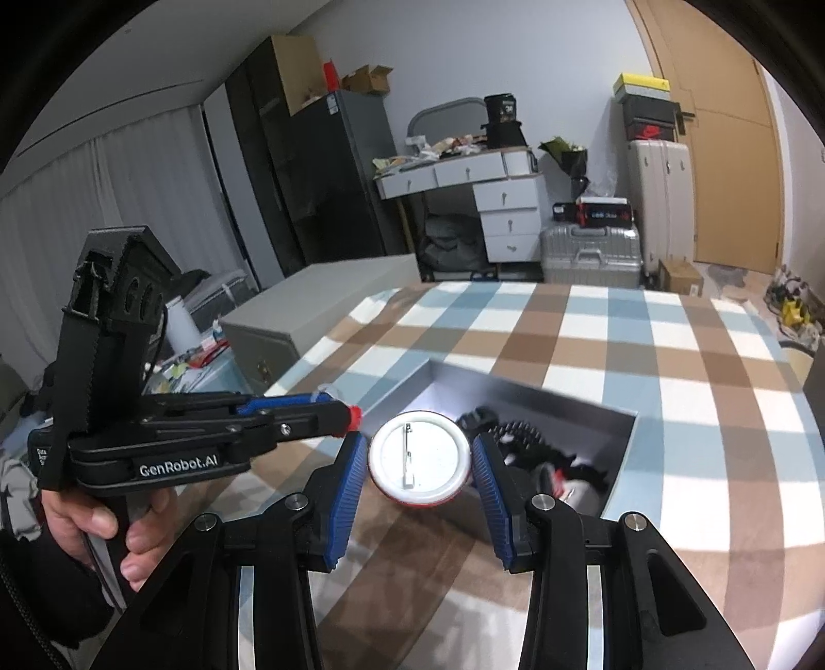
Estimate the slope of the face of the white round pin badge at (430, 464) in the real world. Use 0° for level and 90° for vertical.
23°
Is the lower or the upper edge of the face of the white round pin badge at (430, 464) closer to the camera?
The lower edge
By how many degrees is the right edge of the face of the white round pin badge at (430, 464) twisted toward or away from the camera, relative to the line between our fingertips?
1° toward the camera
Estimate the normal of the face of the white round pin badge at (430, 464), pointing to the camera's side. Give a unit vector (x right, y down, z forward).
[-0.03, -0.68, -0.73]
